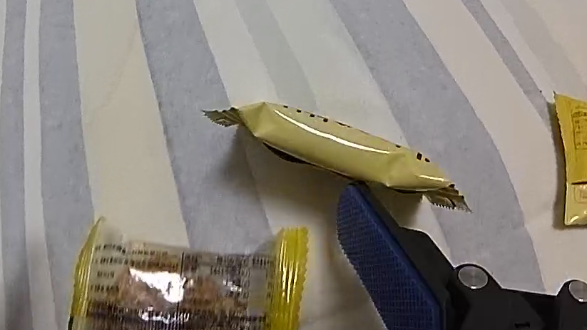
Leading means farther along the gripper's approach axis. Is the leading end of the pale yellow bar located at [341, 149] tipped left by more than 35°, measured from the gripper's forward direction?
yep
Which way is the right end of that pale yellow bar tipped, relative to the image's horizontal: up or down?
down
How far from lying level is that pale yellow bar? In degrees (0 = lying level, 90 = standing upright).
5°
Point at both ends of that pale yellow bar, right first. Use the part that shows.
[472, 196] and [209, 101]
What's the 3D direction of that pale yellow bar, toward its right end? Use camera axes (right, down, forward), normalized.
(0.92, 0.36, -0.17)
